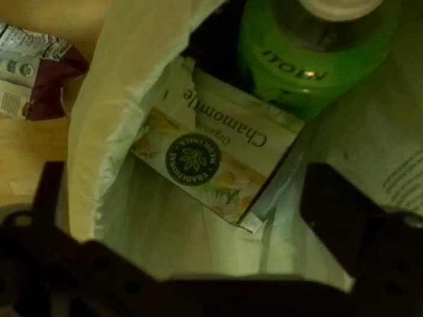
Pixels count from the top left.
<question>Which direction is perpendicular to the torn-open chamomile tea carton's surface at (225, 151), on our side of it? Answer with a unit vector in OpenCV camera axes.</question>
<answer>[-0.20, -0.21, -0.96]</answer>
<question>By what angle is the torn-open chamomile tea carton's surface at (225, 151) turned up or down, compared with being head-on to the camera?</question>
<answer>Up by 13 deg</answer>
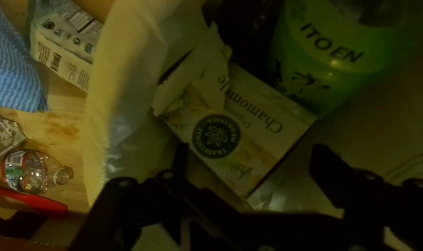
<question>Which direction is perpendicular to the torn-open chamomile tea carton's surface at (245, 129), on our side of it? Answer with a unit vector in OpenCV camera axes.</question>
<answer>[-0.22, -0.35, -0.91]</answer>
